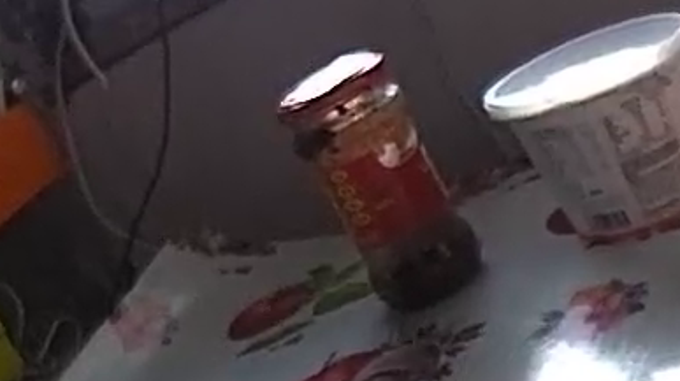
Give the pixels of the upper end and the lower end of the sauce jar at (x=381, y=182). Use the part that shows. (x=319, y=66) and (x=443, y=299)
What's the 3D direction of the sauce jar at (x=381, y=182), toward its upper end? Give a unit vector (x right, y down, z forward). x=-0.47, y=-0.85, z=-0.23
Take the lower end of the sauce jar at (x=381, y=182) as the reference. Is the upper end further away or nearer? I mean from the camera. Nearer.
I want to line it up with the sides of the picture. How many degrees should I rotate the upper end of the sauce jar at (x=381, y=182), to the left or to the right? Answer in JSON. {"turn": "right", "degrees": 28}
